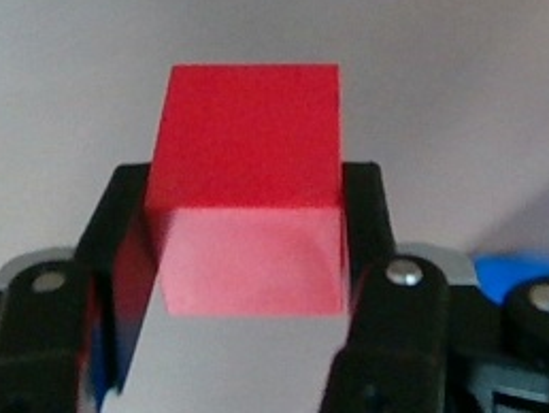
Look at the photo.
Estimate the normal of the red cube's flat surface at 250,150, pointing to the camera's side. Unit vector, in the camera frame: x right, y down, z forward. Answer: (-0.06, -0.62, -0.78)
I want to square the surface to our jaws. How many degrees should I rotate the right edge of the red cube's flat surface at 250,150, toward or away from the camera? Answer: turn it away from the camera by 2 deg
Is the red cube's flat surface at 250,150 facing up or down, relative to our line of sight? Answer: up
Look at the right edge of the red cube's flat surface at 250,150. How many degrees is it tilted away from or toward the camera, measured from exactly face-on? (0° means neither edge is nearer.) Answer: toward the camera by 6 deg
